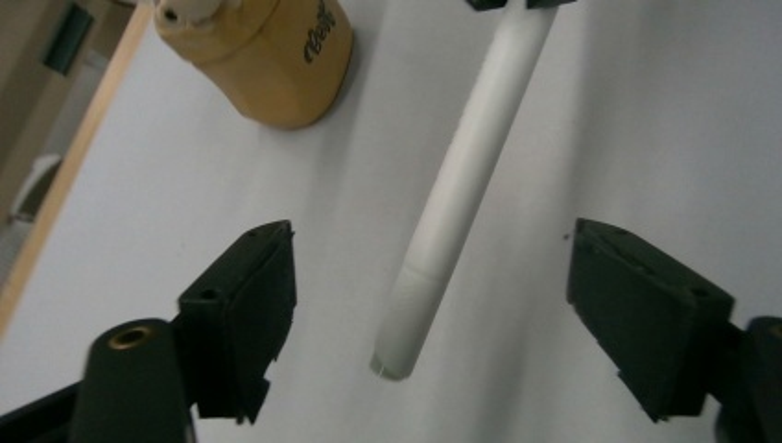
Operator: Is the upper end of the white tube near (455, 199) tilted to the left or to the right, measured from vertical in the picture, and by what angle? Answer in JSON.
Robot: {"direction": "right", "degrees": 22}
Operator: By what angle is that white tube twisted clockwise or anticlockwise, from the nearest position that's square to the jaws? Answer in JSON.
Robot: {"direction": "clockwise", "degrees": 24}
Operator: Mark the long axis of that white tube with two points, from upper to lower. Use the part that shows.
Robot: (533, 3) and (383, 377)
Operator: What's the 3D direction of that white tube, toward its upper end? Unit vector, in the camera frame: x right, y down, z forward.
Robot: [0.38, -0.92, 0.06]
